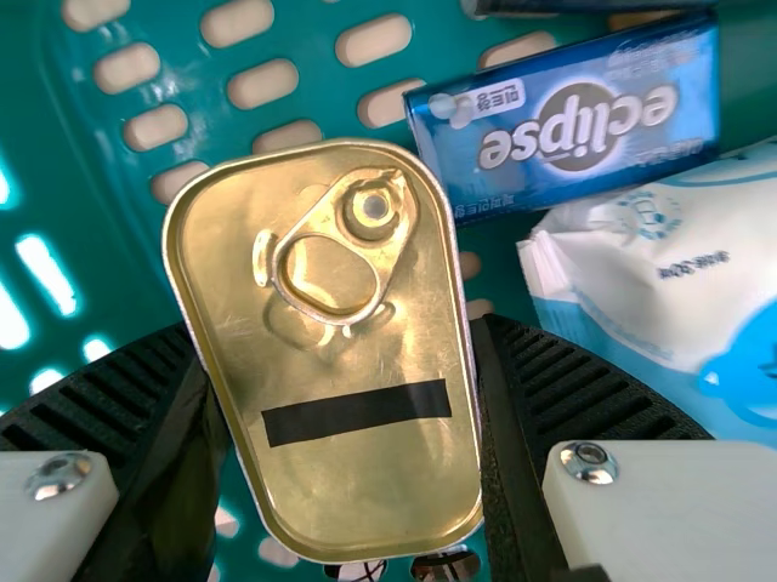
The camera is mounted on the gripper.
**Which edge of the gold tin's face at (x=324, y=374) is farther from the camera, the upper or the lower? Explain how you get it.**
Normal (right, down, forward): x=0.04, y=0.22, z=-0.97
Result: the lower edge

